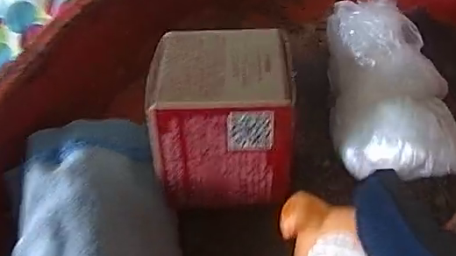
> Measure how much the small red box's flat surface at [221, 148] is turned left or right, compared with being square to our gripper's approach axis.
Left by 8°.
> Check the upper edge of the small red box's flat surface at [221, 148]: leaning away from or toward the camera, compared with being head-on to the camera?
Toward.
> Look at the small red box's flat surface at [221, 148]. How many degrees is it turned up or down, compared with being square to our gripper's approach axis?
Down by 14°.
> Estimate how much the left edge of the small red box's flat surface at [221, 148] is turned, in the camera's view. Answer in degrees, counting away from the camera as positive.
2
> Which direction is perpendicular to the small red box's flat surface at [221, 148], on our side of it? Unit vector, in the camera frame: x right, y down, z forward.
x=-0.01, y=0.63, z=-0.77
